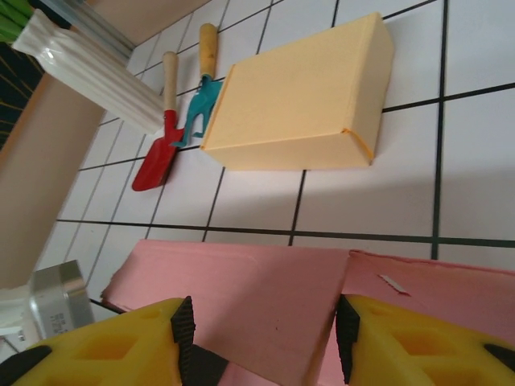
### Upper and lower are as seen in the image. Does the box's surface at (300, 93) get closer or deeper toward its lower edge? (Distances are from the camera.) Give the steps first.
Normal (right, down, forward): [-0.60, -0.39, -0.70]
Result: closer

